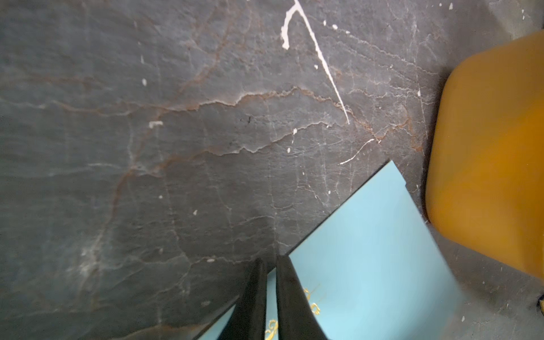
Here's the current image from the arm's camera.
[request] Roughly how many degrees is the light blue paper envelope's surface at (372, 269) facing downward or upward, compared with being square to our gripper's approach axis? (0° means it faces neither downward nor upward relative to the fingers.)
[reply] Up by 23°.
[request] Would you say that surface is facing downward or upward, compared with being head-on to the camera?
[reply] Down.
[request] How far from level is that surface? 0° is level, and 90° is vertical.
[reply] 1°.
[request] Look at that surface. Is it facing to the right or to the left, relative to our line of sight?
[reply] Right.
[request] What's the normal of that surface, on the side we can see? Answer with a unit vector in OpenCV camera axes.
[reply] [0.44, 0.10, -0.89]
